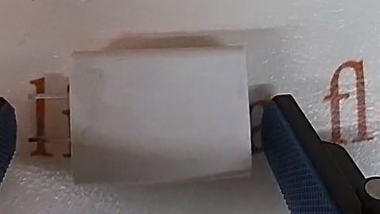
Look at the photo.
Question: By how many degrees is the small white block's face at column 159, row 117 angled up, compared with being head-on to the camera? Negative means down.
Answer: -2

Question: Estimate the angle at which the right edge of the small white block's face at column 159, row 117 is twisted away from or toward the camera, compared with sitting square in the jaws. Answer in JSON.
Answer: {"direction": "toward", "degrees": 6}

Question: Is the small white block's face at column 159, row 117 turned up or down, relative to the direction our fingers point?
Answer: Up.

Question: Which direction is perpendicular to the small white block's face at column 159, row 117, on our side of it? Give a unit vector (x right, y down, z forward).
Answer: x=0.02, y=0.02, z=-1.00

